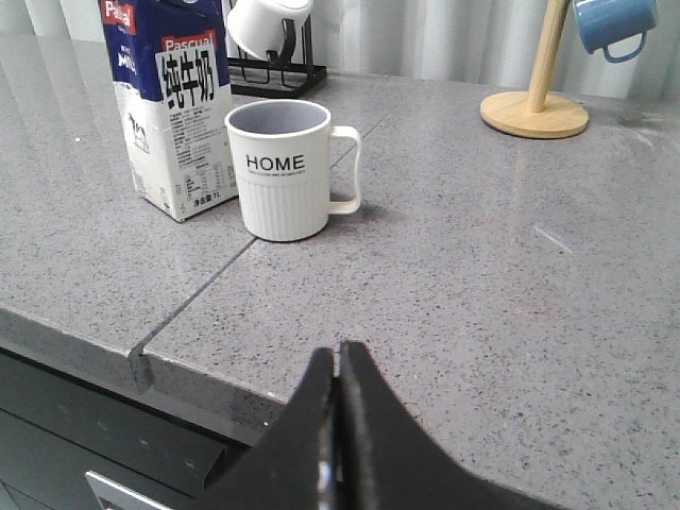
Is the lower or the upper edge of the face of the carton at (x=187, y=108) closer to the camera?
the upper edge
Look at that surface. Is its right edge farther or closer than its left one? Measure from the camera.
farther
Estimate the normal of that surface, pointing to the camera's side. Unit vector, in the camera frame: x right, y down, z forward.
x=0.71, y=0.46, z=-0.54
